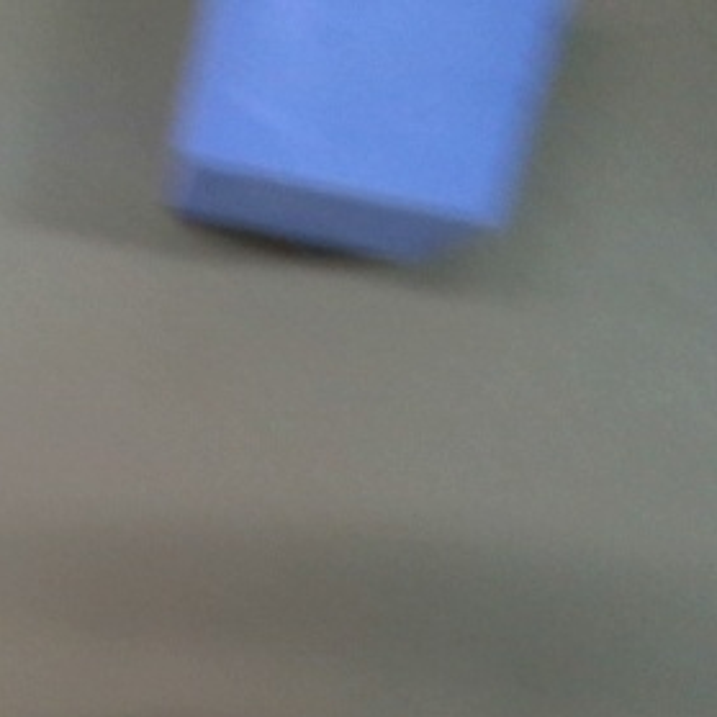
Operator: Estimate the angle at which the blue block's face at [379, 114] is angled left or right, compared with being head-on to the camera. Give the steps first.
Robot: Normal (right, down, forward): [0.26, 0.09, -0.96]
Result: Right by 15°
